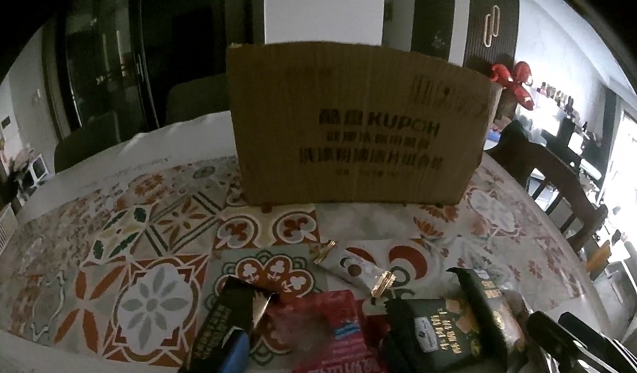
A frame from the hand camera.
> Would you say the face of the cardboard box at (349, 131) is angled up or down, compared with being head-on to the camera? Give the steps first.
Normal (right, down, forward): (0.08, 0.57, -0.82)
Result: Down
